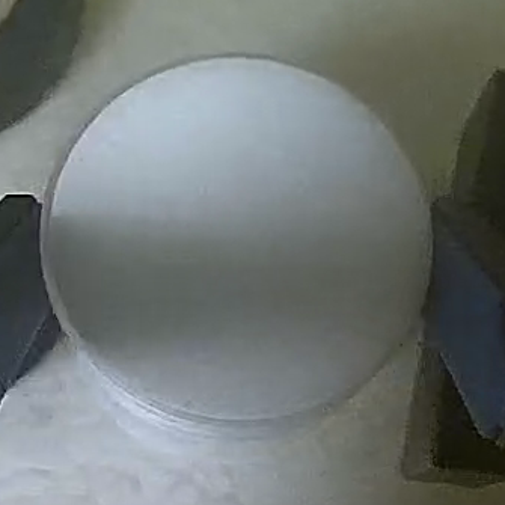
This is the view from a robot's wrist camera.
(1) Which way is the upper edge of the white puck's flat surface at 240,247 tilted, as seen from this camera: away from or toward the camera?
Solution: Away
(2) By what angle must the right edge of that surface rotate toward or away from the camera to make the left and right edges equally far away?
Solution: Turn it toward the camera by 2 degrees
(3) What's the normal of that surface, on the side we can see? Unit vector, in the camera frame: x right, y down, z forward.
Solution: [0.05, -0.27, -0.96]
